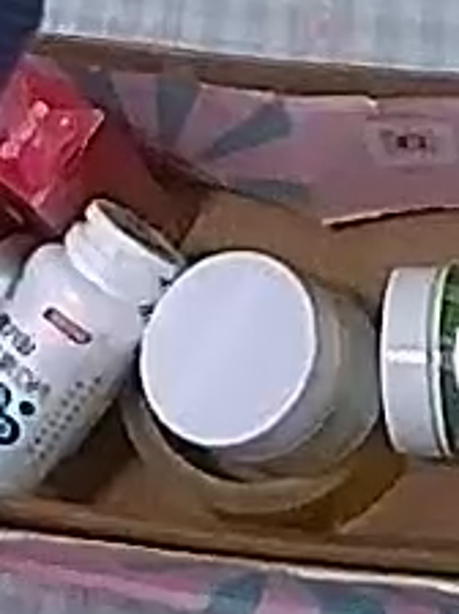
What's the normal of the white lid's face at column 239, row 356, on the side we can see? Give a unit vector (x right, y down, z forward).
[-0.51, -0.25, -0.82]

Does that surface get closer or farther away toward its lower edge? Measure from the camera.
Closer.

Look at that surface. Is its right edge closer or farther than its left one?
Closer.

